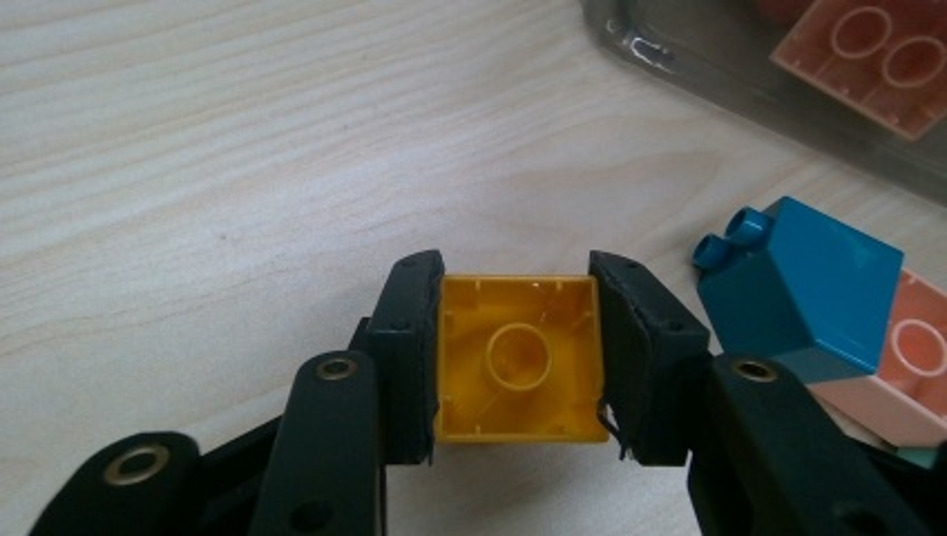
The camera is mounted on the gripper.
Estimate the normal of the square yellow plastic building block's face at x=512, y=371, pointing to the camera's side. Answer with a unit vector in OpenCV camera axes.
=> [0.07, -0.33, -0.94]
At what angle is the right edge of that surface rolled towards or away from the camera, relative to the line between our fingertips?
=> Away by 4 degrees
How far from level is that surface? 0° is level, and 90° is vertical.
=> 1 degree
